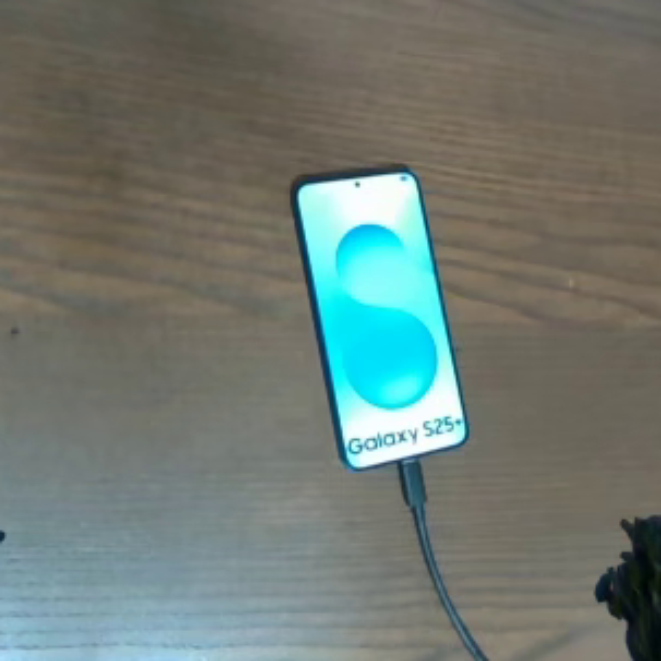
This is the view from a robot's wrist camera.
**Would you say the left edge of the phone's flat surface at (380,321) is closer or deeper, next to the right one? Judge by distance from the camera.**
Closer

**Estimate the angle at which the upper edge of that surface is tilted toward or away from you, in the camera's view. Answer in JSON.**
{"direction": "away", "degrees": 6}

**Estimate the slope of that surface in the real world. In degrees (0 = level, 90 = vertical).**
2°

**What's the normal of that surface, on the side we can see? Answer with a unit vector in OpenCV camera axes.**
(0.30, -0.08, -0.95)

